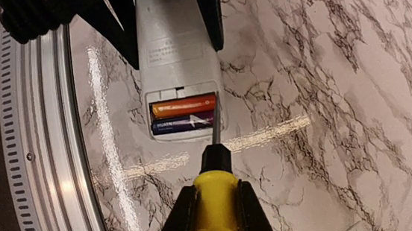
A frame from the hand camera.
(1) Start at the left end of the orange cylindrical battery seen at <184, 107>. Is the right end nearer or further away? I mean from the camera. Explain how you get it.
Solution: Ends: right <216, 101>; left <152, 112>
Axis, left to right (right, down, forward): (0.97, -0.18, -0.14)
Result: Nearer.
